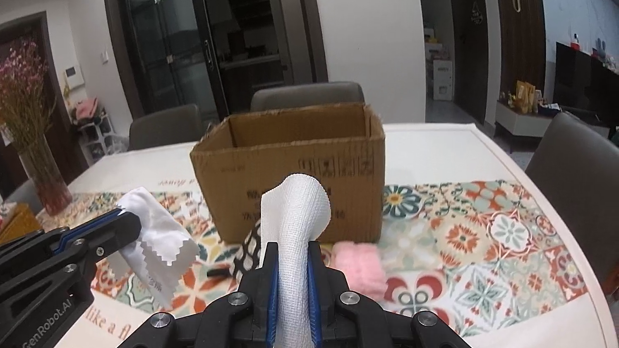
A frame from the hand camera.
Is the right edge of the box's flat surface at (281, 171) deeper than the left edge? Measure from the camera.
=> Nope
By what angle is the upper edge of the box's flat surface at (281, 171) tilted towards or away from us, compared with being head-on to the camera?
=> Towards by 31 deg
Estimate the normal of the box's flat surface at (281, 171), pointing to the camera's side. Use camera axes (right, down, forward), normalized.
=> (-0.09, 0.51, -0.85)
